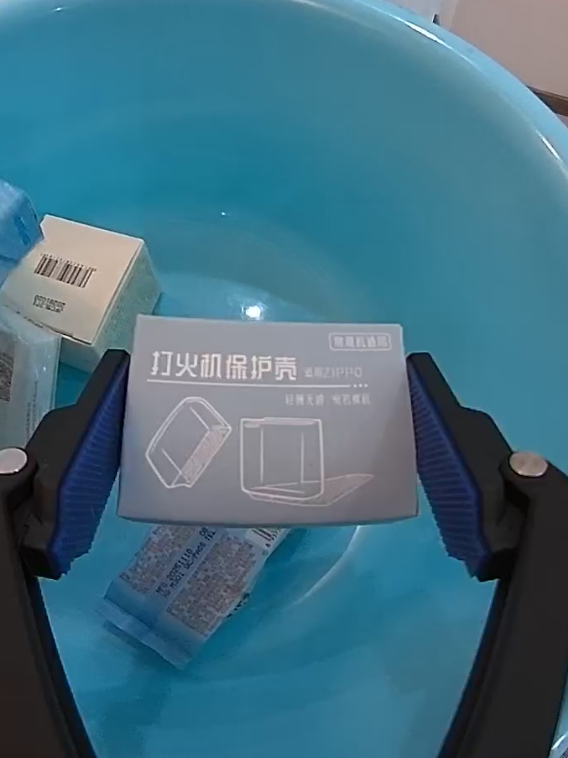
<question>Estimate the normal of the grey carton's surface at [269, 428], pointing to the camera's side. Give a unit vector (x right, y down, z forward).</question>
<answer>x=0.10, y=-0.30, z=-0.95</answer>
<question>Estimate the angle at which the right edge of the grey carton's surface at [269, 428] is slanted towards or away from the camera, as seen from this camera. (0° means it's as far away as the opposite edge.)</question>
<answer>away by 4°</answer>
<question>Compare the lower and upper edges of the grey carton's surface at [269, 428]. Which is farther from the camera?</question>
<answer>upper</answer>
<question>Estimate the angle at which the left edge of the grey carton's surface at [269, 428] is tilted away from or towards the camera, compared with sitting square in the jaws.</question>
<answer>towards by 3°</answer>
